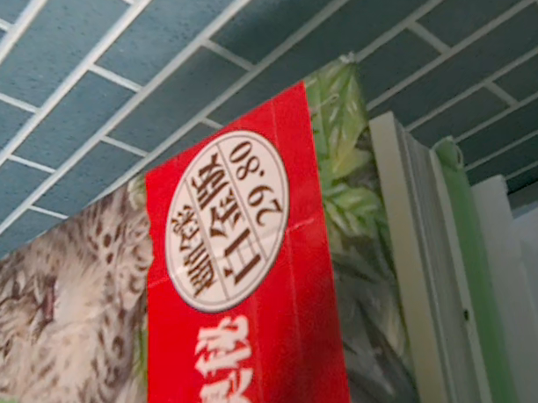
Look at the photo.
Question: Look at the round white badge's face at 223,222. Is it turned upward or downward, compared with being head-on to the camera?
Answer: Upward.

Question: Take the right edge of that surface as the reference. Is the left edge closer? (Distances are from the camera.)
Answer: No.

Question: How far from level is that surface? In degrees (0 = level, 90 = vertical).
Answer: 8°.

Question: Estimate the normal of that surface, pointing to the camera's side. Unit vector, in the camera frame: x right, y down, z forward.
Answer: [-0.65, -0.30, -0.70]

